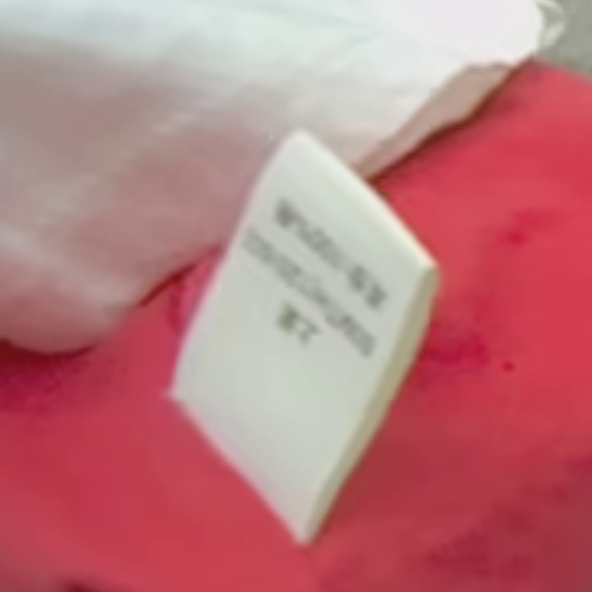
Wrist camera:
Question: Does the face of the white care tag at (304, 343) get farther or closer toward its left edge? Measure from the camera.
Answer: farther

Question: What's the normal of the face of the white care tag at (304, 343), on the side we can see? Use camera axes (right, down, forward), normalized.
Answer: (-0.80, -0.06, -0.59)

